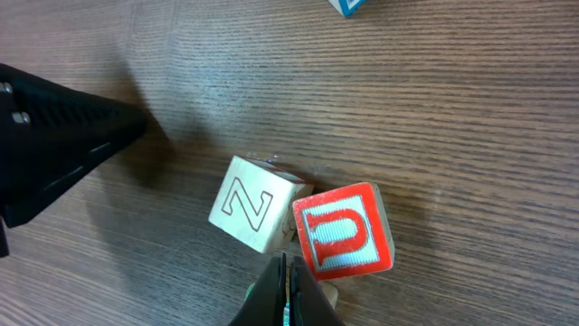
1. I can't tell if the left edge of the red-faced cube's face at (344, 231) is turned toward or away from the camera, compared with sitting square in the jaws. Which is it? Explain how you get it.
Normal (right, down, forward): (-0.36, -0.05, -0.93)
Line between the fingertips: (1.00, 0.01, 0.00)
Result: away
